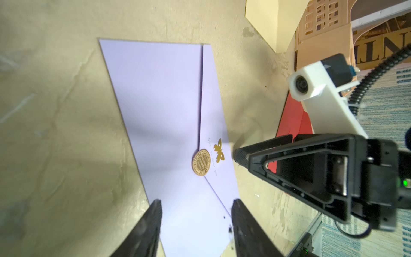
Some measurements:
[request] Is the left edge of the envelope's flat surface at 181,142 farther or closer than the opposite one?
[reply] closer
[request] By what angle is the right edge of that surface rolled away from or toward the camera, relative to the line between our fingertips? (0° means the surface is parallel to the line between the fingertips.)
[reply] away from the camera by 40°
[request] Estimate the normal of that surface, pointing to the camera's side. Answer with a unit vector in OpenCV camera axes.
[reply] x=0.68, y=0.01, z=-0.73
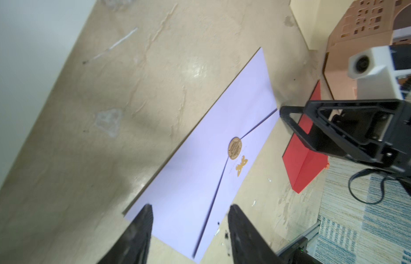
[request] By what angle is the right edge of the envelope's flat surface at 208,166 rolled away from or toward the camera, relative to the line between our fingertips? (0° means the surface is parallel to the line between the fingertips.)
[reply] away from the camera by 37°
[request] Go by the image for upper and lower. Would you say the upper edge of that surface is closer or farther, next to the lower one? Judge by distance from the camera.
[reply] closer
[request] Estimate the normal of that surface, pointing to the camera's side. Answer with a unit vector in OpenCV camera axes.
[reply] x=0.67, y=0.15, z=-0.73
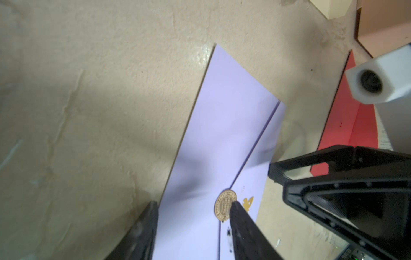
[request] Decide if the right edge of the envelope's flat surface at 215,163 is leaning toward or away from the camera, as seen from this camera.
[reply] away from the camera
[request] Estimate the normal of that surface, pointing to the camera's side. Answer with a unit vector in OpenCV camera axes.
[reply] x=0.55, y=0.10, z=-0.83
